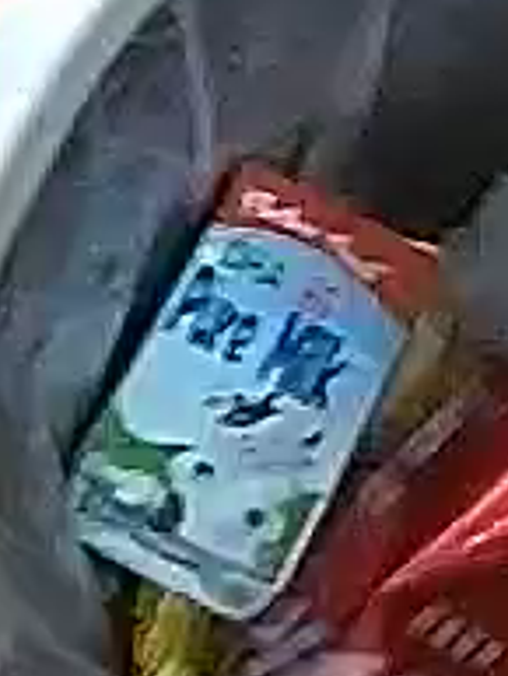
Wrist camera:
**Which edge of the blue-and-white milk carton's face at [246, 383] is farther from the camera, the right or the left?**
The right edge.

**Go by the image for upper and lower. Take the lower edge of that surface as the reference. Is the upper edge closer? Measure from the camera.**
No.

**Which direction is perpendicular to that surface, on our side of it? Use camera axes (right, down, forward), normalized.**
(0.26, -0.38, -0.89)

